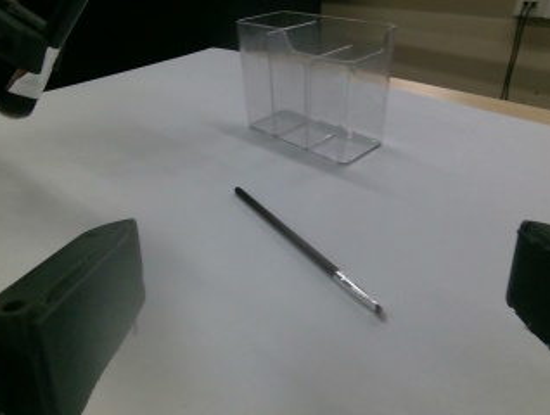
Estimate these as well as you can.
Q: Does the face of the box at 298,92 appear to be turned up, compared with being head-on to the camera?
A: nope
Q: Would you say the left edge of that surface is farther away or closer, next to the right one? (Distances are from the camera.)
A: farther away
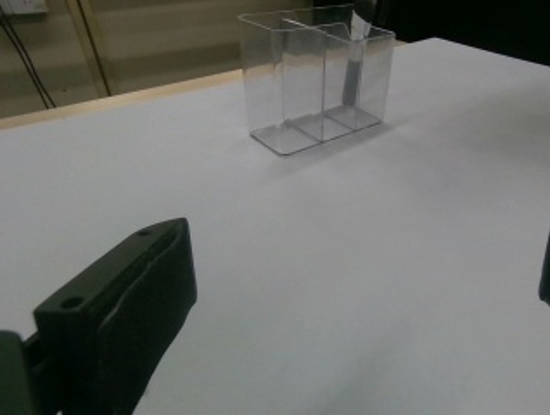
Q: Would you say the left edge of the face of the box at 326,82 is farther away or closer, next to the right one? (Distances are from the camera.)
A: closer
